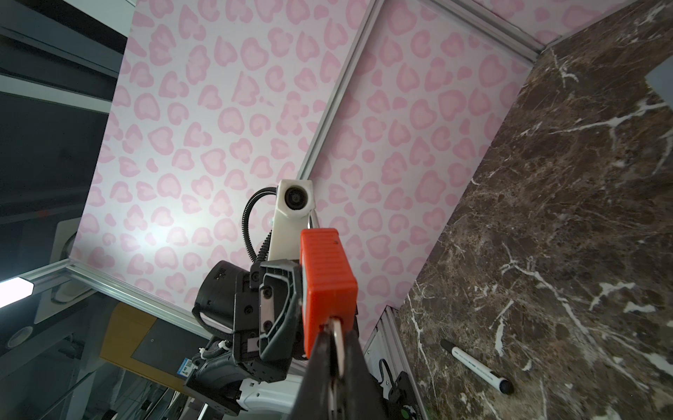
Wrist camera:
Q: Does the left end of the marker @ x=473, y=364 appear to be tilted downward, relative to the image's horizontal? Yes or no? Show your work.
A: Ends: left x=440, y=340; right x=512, y=393
Result: No
